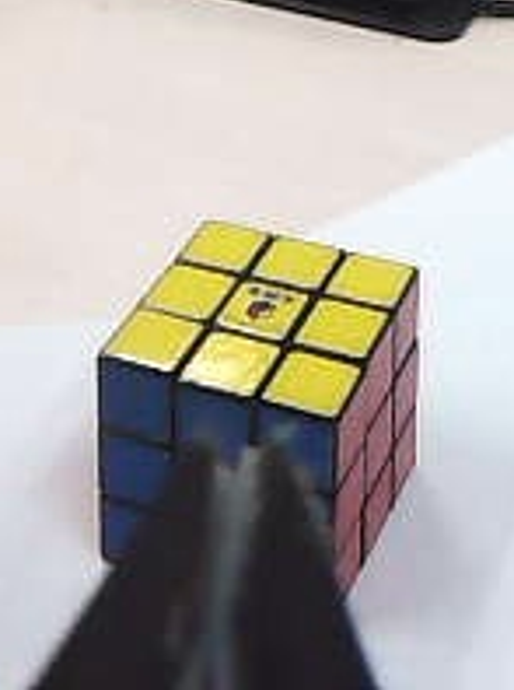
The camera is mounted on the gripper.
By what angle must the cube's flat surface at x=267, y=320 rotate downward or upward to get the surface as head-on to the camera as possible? turn it 53 degrees downward
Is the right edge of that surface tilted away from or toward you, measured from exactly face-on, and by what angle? 0 degrees
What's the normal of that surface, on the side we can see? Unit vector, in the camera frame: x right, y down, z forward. [0.00, -0.79, -0.62]
